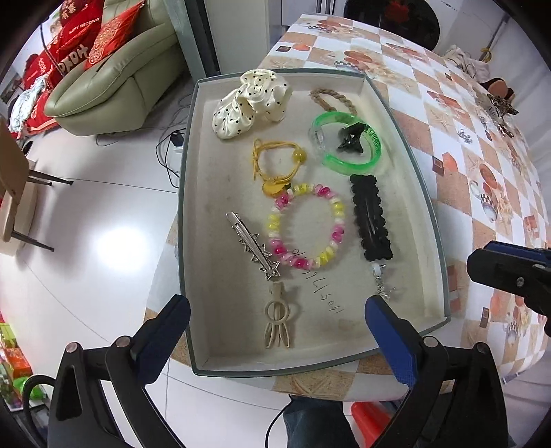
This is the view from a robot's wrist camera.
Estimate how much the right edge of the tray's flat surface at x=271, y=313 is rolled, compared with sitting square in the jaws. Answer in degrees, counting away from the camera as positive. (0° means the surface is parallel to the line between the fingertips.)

0

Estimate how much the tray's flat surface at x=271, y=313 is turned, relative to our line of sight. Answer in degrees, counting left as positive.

1

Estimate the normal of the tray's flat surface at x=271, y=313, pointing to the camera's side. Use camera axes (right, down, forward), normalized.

(0.00, -0.30, -0.95)

